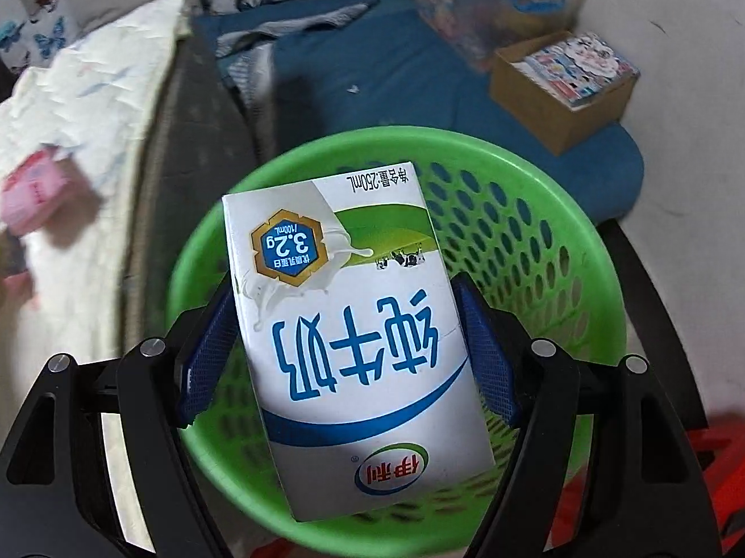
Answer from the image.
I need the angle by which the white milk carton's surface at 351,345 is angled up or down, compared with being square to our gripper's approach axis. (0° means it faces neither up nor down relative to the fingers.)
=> 42 deg up
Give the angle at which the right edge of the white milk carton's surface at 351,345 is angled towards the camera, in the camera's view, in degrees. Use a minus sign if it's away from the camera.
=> -5
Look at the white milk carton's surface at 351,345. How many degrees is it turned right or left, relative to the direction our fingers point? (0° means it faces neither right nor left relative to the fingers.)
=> 5 deg right
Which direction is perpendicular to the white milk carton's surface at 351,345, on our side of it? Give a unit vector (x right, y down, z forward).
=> [0.14, -0.22, -0.97]
